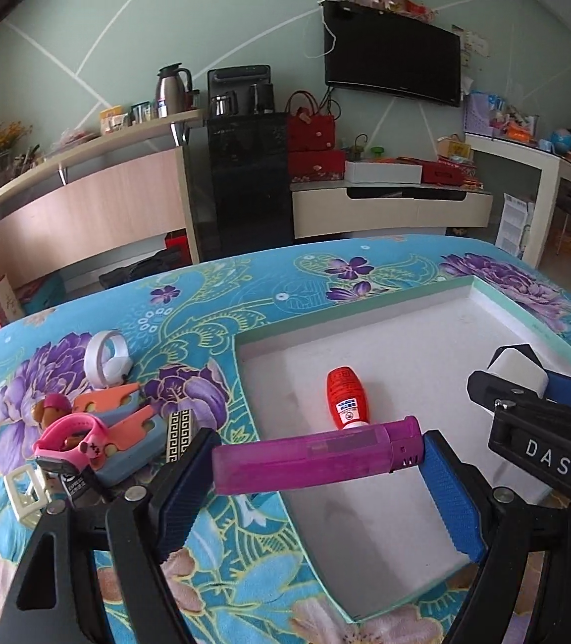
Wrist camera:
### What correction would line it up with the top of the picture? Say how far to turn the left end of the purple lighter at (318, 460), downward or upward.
Turn it 10 degrees upward

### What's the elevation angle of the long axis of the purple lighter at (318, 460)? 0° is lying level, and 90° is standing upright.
3 degrees

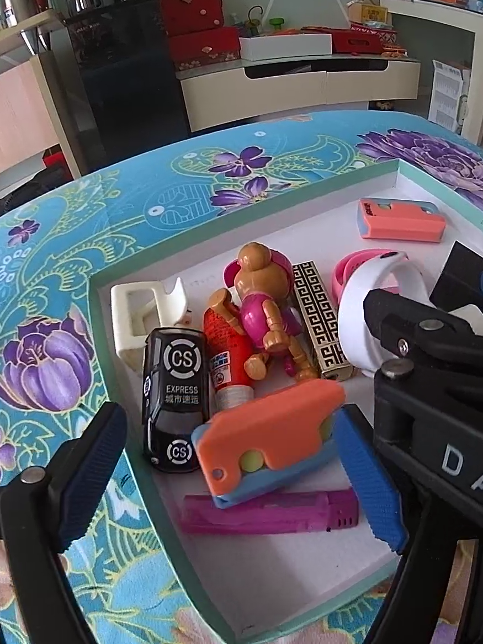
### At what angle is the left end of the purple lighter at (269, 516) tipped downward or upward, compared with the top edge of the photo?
5 degrees downward

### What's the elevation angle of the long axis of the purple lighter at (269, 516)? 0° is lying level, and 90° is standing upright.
0 degrees

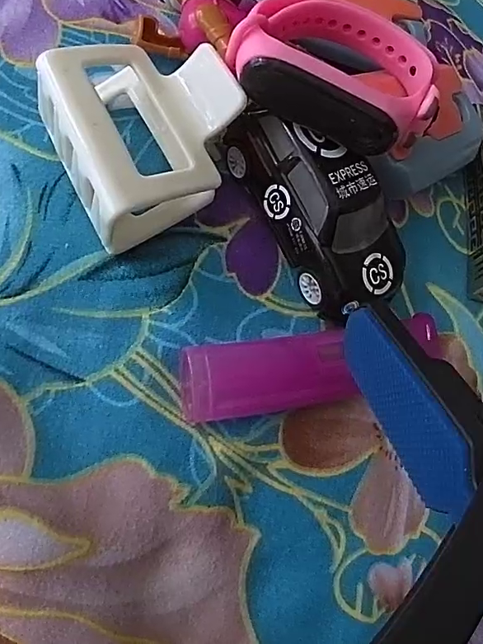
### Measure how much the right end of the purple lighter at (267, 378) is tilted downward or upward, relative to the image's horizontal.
10 degrees upward

